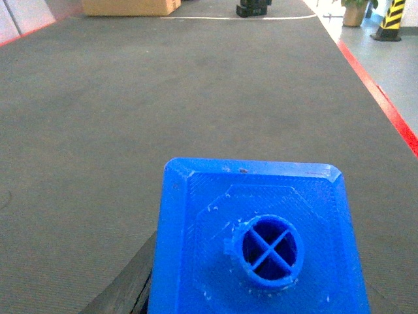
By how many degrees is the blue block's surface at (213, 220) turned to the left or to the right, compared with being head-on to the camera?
Right by 3°
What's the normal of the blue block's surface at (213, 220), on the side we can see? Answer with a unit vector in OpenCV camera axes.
[0.04, -0.31, -0.95]
